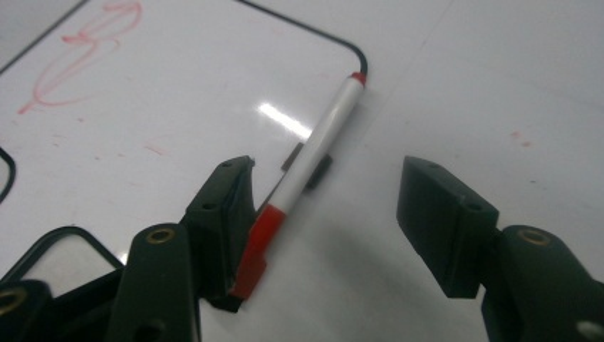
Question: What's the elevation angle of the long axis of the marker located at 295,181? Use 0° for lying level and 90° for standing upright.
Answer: 3 deg.

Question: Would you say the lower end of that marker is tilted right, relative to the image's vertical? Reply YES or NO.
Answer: NO

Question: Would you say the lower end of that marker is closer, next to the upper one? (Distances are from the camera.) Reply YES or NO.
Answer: YES

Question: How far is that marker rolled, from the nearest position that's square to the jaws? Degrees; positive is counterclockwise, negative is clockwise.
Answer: -34

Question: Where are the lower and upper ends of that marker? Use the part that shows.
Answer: 229,294 and 359,72

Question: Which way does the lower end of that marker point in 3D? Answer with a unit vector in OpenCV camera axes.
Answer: (-0.49, 0.84, -0.24)

